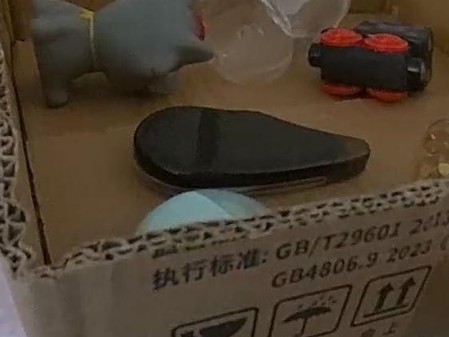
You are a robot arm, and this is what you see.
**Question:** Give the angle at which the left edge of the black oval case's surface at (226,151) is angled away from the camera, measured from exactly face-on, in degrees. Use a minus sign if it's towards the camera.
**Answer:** -11

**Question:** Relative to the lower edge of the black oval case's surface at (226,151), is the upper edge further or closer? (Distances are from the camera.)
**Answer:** further

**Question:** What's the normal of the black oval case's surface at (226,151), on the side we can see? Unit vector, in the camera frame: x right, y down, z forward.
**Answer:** x=0.13, y=-0.72, z=-0.68

